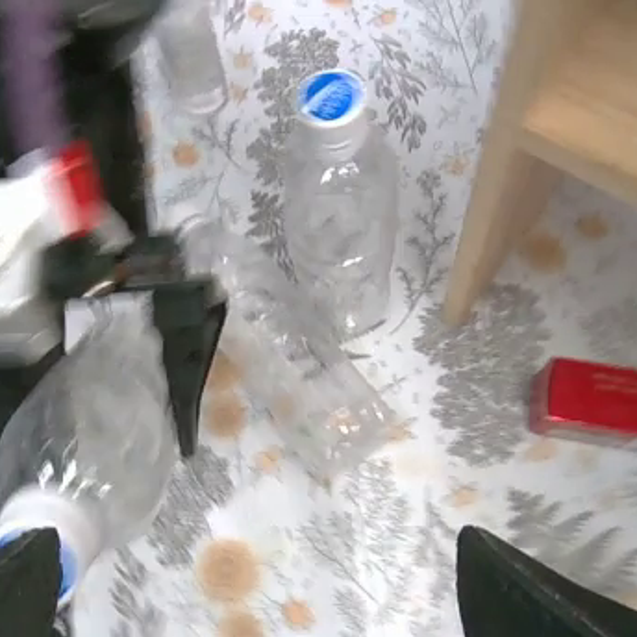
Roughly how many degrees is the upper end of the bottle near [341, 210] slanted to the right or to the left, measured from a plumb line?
1 degree left.
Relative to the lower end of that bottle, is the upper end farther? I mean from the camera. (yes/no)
No.
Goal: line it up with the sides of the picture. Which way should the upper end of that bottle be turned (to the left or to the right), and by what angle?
Turn it 5 degrees right.
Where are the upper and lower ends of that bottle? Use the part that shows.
[328, 70] and [352, 337]
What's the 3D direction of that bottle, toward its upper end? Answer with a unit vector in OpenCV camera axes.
x=-0.09, y=-0.50, z=-0.86
